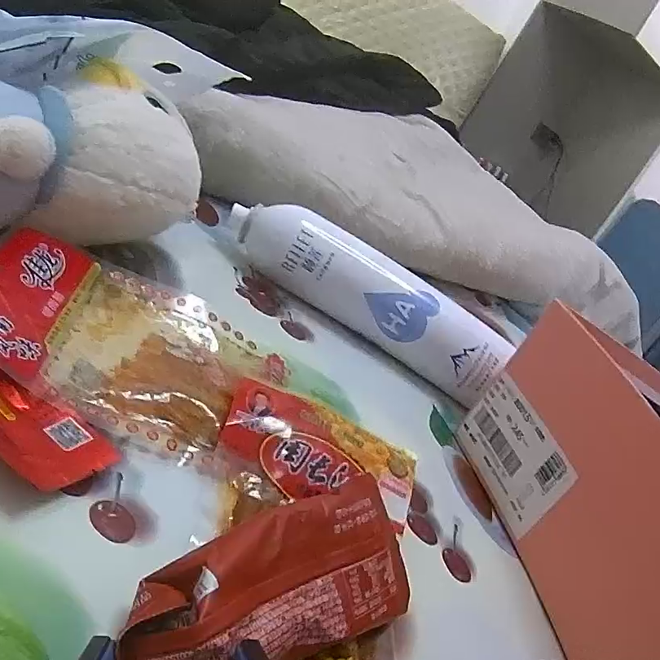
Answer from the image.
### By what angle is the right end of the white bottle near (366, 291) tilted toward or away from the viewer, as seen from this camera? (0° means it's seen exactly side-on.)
4 degrees away.

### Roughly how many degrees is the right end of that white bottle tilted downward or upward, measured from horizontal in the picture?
33 degrees down.

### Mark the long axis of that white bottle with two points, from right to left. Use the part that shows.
(495, 381) and (230, 211)

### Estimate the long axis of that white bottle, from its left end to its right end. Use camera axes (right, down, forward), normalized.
x=0.85, y=0.53, z=0.04

